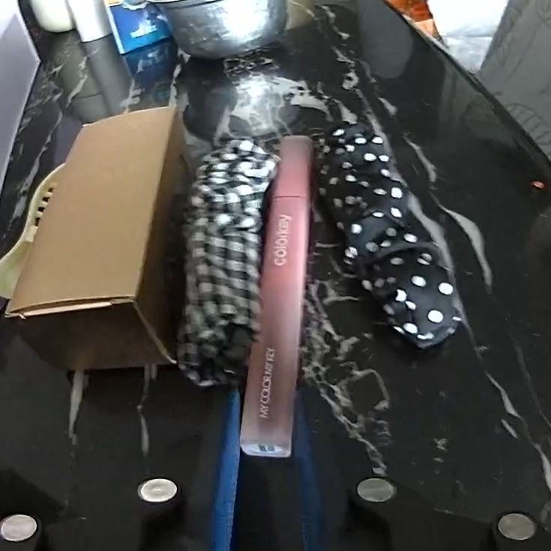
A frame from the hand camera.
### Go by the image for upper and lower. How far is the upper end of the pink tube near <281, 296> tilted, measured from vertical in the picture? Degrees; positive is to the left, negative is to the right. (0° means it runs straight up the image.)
-6

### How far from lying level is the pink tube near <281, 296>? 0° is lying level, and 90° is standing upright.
3 deg

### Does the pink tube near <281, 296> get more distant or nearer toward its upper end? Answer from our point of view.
more distant

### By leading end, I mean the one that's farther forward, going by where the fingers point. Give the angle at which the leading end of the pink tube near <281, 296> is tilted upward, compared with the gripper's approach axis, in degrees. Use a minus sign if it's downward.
41

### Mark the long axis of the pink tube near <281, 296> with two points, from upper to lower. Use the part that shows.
<297, 136> and <264, 456>

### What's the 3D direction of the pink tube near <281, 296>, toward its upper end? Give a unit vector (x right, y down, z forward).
[0.09, -0.82, 0.56]

